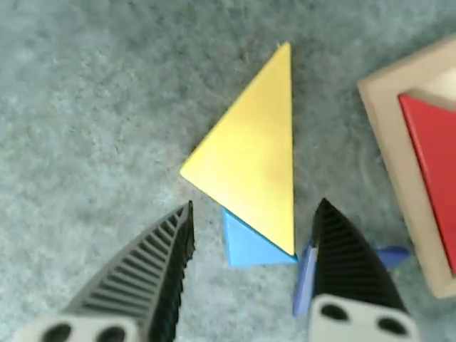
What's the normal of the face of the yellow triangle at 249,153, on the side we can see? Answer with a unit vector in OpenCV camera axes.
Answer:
[-0.04, 0.35, -0.94]
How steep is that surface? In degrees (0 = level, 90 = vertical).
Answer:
2°
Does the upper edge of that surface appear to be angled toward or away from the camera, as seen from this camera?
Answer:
toward the camera
